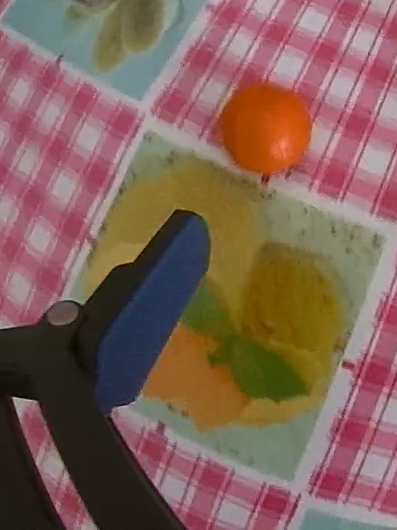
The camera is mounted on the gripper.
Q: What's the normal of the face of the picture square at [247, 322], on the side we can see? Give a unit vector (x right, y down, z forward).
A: (-0.23, -0.06, -0.97)
